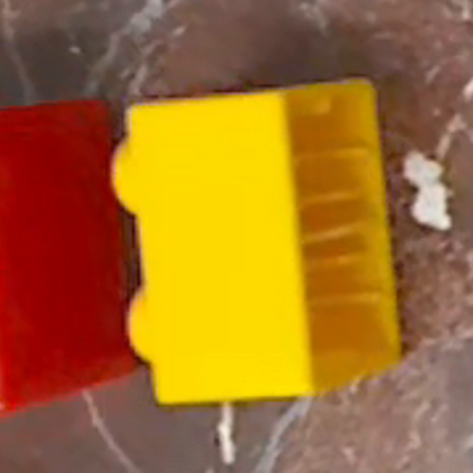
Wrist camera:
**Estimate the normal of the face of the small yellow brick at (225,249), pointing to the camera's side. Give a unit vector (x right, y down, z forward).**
[-0.63, 0.14, -0.77]

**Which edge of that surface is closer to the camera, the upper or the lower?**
upper

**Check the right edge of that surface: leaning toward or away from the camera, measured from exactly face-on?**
toward

